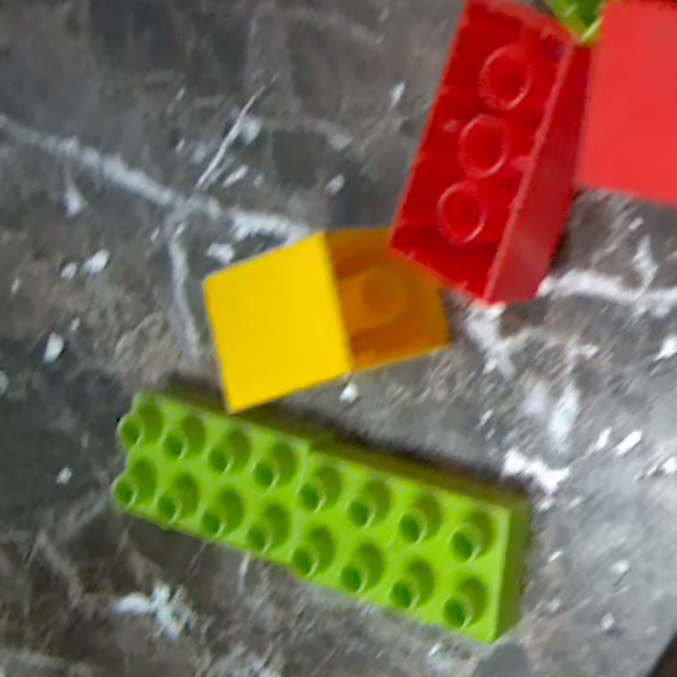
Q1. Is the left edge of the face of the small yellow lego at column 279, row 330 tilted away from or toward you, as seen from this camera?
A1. Away from me

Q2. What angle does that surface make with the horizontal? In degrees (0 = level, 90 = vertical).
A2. 0 degrees

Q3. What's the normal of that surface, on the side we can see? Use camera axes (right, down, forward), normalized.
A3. [-0.73, 0.14, -0.67]

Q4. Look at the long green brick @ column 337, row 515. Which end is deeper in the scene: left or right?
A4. The left end

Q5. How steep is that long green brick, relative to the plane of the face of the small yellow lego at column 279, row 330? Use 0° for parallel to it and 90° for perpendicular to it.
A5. 0 degrees

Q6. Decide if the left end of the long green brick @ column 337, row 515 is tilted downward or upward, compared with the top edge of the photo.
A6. Upward

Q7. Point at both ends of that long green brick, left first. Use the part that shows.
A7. column 111, row 432 and column 531, row 586

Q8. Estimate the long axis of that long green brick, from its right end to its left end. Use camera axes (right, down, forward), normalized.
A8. [-0.67, -0.26, 0.69]

